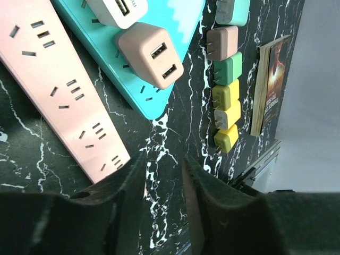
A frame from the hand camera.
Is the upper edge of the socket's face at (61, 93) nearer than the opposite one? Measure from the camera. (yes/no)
yes
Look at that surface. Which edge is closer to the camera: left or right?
the left edge
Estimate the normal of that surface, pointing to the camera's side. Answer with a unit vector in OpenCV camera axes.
x=0.71, y=0.28, z=-0.64
